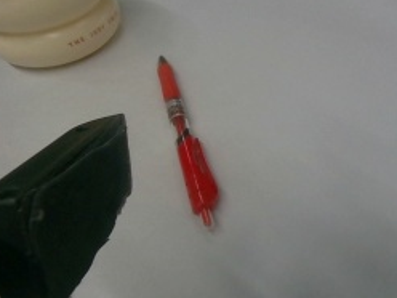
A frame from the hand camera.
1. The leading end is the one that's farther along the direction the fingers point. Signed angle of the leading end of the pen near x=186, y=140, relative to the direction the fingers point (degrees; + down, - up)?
-29
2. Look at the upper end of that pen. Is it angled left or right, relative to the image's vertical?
Left.
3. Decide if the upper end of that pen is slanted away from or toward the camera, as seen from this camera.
Away.
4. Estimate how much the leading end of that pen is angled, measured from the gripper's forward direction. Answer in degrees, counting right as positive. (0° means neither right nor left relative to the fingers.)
-24
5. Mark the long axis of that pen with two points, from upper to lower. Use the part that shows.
x=160, y=56 and x=213, y=225
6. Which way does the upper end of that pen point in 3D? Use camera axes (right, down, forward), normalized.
(-0.25, -0.75, 0.61)
